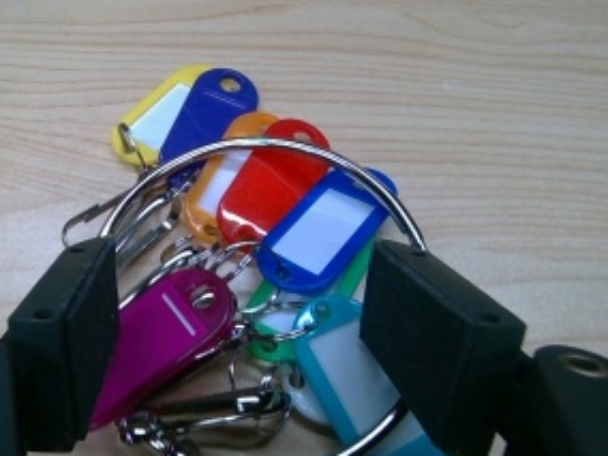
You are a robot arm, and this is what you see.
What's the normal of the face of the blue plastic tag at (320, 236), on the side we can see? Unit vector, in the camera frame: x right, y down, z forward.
x=0.20, y=-0.43, z=-0.88
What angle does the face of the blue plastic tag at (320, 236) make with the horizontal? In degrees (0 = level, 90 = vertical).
6°
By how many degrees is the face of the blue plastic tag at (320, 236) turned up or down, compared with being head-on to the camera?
up by 25°
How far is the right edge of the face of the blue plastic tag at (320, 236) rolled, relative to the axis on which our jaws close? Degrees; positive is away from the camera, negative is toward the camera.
0
